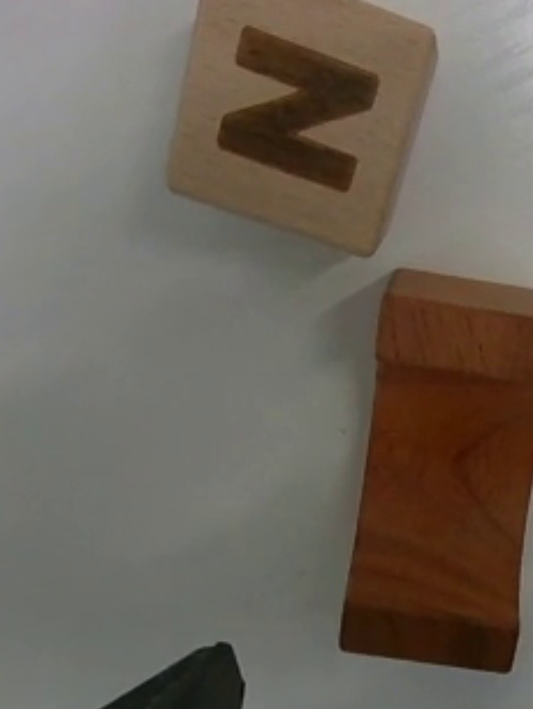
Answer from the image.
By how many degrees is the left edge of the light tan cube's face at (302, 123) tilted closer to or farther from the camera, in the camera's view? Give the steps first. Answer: Normal (right, down, forward): [-0.20, 0.21, -0.96]
Result: Farther by 9°
